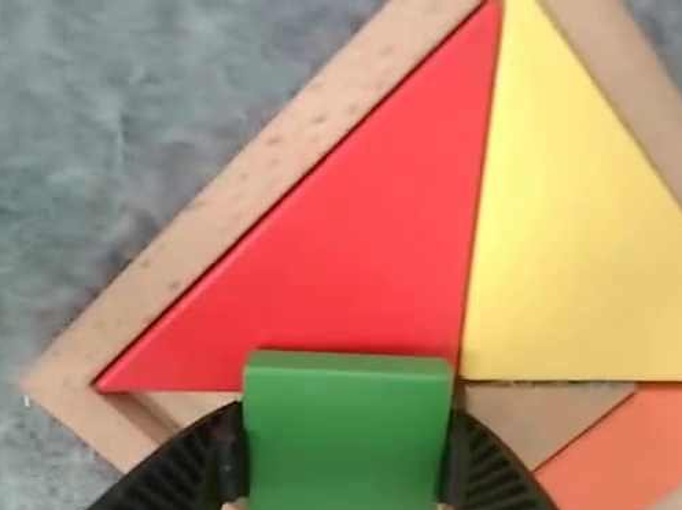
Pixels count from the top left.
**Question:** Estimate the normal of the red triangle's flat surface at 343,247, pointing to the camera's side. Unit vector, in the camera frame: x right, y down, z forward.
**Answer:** [0.11, 0.23, -0.97]

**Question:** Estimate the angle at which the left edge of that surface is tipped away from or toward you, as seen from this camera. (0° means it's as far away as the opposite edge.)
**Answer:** Toward me by 6°

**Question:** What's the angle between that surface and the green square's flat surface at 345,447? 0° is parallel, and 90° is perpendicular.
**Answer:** 6°

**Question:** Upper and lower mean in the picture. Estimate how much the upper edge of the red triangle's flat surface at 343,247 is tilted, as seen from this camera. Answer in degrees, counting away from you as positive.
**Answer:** -13

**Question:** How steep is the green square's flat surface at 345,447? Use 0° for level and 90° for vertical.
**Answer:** 7°

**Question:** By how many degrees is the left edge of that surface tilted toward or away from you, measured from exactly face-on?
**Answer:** 0°

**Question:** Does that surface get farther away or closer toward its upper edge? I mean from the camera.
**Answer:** Closer

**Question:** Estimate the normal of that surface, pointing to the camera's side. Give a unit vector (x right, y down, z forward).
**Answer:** [0.00, 0.24, -0.97]

